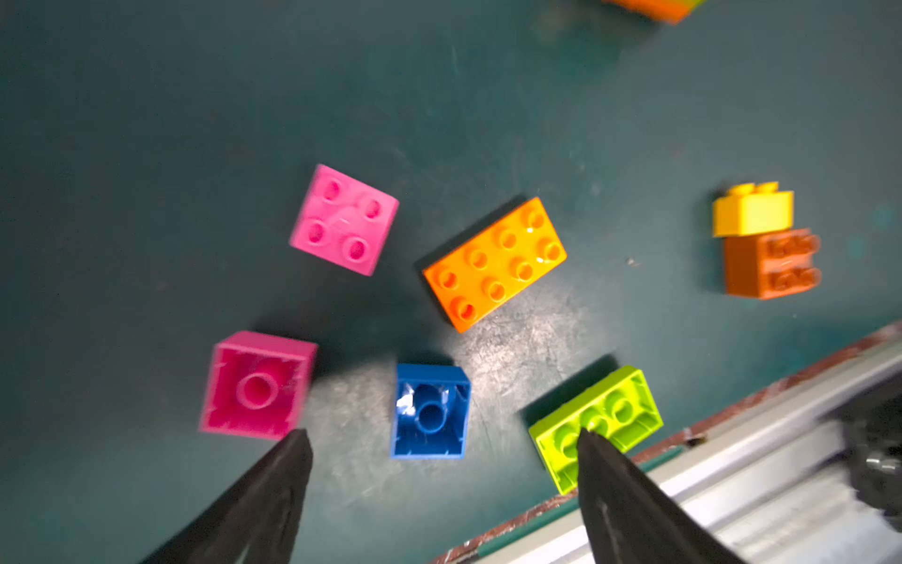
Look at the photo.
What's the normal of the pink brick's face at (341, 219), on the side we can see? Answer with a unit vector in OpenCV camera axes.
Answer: [0.16, 0.13, -0.98]
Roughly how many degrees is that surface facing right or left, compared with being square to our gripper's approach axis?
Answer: Right by 9 deg.
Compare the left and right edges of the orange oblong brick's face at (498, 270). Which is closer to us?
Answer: The left edge.
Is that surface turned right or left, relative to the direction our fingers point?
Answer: Right.
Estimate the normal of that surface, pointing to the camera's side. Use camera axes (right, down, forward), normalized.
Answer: [0.18, 0.06, -0.98]
